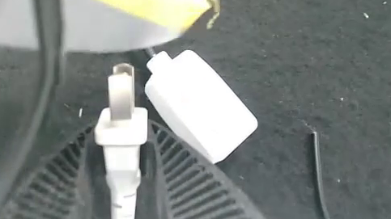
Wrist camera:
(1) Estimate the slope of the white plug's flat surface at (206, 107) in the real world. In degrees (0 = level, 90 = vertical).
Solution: 2 degrees.
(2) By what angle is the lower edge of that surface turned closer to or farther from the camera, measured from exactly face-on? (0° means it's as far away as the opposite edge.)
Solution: Closer to the camera by 19 degrees.
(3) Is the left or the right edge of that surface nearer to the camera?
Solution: The left edge.
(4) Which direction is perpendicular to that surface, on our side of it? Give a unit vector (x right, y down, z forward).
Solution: (0.32, -0.31, -0.90)
